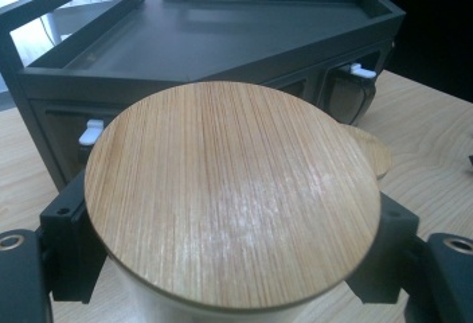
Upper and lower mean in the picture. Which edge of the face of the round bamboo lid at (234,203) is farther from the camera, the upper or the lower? upper
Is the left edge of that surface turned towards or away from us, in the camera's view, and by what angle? 8 degrees towards
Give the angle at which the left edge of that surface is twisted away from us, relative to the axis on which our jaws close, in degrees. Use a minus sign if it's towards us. 1
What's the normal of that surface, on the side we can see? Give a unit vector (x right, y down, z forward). x=0.11, y=-0.68, z=-0.73
